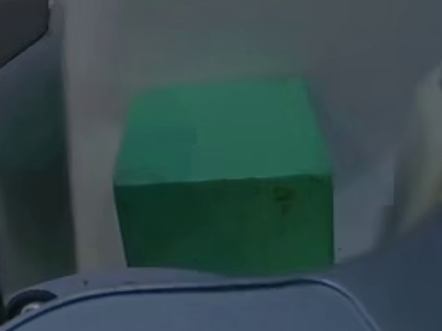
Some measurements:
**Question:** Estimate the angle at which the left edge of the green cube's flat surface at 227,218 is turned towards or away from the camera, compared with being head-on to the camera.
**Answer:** 4° towards

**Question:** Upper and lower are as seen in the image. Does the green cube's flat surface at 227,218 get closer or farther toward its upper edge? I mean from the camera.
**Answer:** closer

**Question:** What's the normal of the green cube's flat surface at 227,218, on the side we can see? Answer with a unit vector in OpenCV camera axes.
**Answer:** [0.06, 0.49, -0.87]

